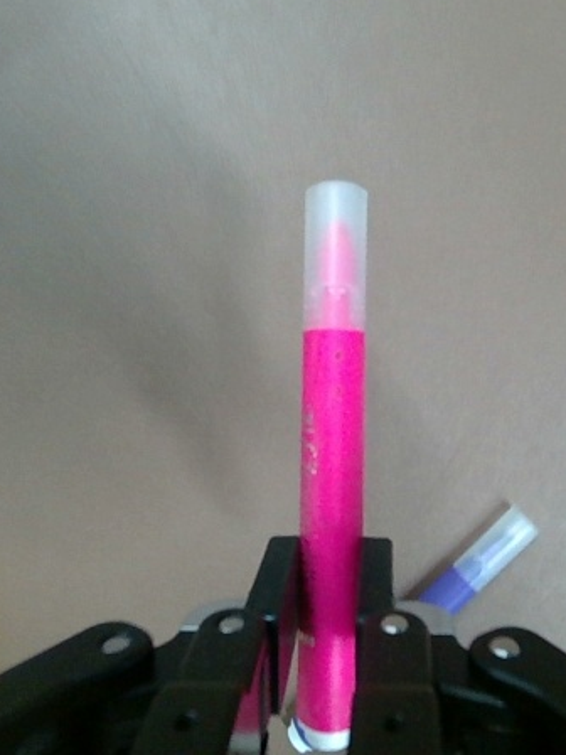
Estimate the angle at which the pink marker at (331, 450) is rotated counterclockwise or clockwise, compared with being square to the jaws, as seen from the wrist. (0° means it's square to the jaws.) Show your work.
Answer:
Ends: upper (335, 180); lower (327, 750)
Axis, lower to upper (right, down, forward): x=0.02, y=-1.00, z=0.06
Fingers: x=0.13, y=-0.12, z=0.98
Result: clockwise by 2°
